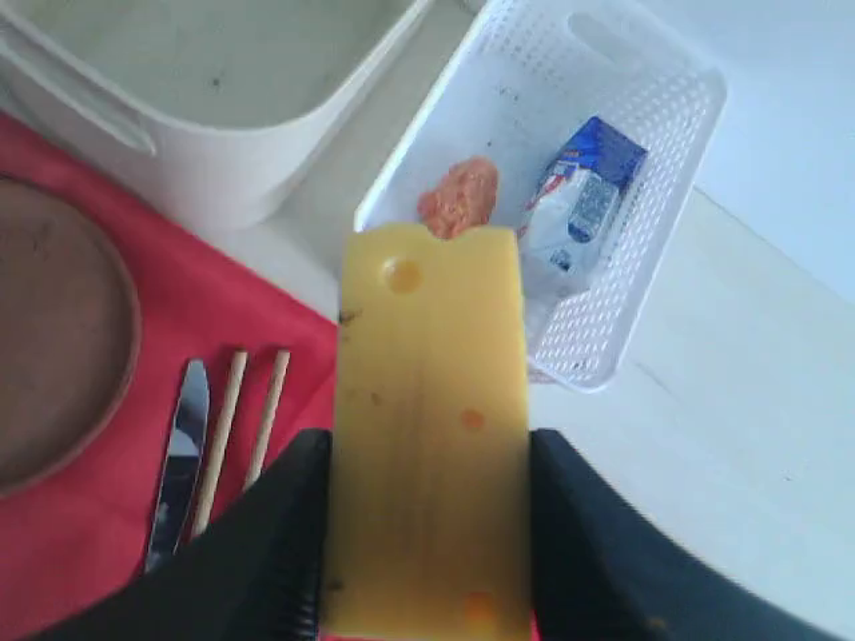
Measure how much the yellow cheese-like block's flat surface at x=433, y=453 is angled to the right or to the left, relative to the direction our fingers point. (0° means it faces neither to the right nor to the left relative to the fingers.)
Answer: left by 1°
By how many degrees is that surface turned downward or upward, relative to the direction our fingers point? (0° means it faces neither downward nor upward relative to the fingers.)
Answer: up by 40°
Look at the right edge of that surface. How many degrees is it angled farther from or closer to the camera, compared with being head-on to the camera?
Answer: farther by 1°
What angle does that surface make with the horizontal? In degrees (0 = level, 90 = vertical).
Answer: 18°
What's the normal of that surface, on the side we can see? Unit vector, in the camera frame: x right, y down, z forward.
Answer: [0.01, -0.29, -0.96]
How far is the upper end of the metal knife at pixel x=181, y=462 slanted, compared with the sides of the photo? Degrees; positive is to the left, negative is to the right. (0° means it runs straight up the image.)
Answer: -12
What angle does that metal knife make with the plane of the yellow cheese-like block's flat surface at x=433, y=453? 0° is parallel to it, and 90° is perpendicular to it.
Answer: 5°
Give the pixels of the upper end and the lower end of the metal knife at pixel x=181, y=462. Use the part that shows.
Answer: x=202, y=360 and x=158, y=573
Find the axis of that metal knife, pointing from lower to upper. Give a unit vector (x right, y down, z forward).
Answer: [0.12, -0.97, 0.20]
